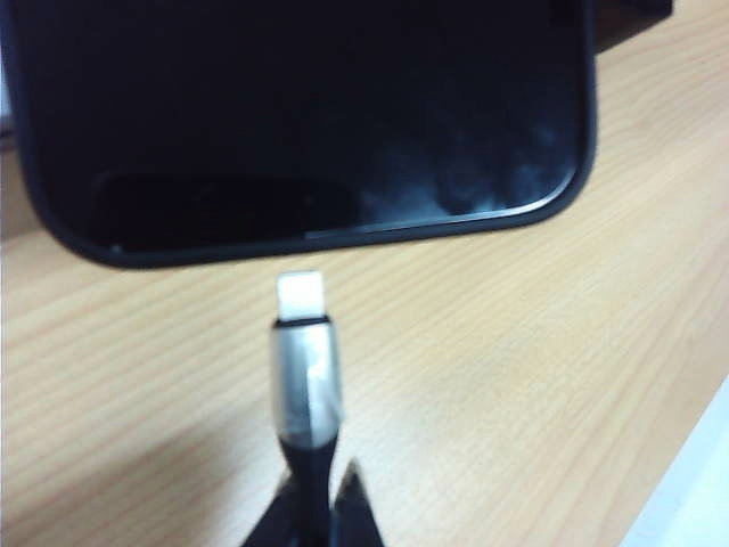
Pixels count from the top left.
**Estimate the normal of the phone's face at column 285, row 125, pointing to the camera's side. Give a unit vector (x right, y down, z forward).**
[0.19, 0.05, -0.98]

